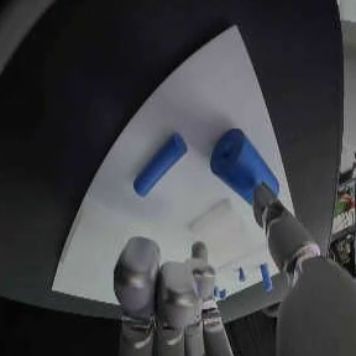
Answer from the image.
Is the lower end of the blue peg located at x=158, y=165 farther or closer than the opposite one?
Farther
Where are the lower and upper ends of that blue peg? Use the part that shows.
x=136, y=192 and x=183, y=139
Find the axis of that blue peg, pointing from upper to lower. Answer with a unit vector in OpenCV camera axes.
(-0.71, 0.55, 0.43)
